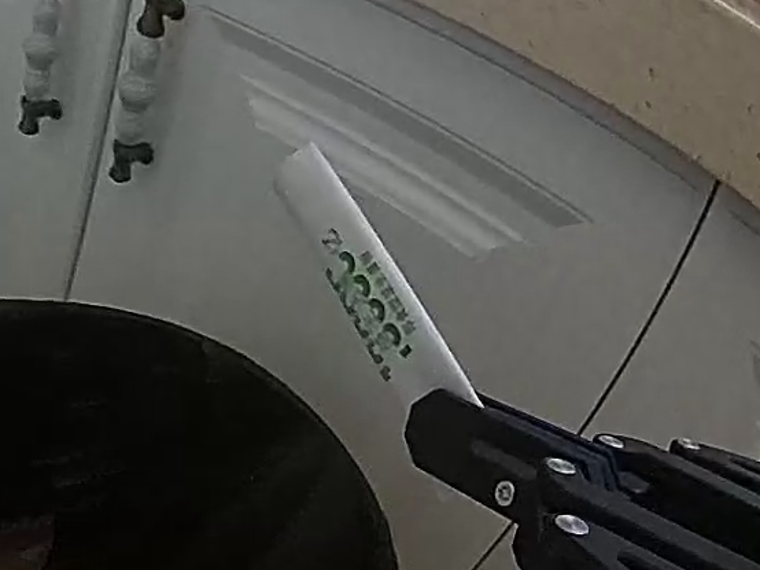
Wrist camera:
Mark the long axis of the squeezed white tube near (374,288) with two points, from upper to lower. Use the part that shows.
(286,159) and (452,423)
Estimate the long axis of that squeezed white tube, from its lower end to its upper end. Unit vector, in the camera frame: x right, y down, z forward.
[-0.56, -0.79, 0.26]
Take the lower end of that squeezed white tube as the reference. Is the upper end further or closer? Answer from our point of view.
further
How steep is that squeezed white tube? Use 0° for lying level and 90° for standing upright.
17°
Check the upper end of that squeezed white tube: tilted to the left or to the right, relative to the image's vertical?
to the left
